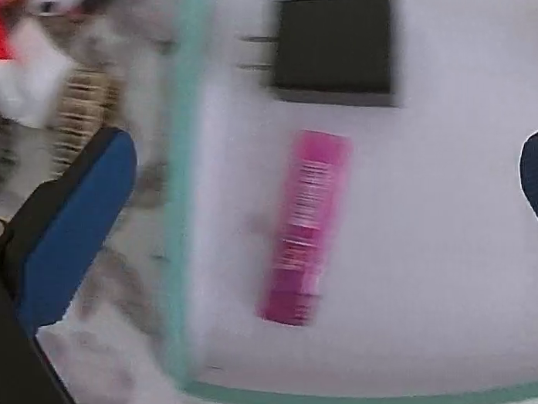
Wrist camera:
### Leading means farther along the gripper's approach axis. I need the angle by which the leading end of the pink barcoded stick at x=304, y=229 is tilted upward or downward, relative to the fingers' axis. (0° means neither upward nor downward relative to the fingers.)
Up by 52°.

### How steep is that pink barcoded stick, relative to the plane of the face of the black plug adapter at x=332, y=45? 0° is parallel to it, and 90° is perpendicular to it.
0°.

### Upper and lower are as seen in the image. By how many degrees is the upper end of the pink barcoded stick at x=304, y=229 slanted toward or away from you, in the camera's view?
Toward by 6°.

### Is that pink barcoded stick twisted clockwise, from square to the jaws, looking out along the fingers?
Yes.

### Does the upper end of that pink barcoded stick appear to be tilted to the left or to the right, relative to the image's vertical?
Right.

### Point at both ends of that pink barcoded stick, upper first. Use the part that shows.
x=324, y=132 and x=282, y=324

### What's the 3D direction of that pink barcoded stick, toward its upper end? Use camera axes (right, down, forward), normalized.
[0.22, -0.97, -0.05]

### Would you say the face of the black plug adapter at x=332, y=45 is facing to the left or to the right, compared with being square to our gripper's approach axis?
Left.

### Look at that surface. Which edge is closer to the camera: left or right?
Right.

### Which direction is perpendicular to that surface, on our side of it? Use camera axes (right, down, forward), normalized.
[-0.33, -0.02, -0.94]

